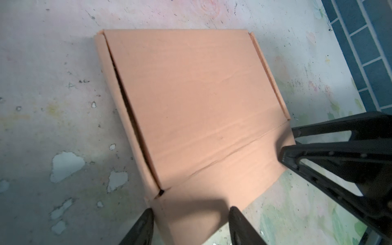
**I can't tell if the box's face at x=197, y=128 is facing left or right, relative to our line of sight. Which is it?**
Right

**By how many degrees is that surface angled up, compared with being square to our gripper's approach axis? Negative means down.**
40

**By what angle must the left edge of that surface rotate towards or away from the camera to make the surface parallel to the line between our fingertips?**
Turn it 23 degrees away from the camera

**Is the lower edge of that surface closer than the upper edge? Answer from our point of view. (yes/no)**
Yes

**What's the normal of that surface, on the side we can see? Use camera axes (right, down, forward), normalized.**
[0.43, -0.29, -0.86]

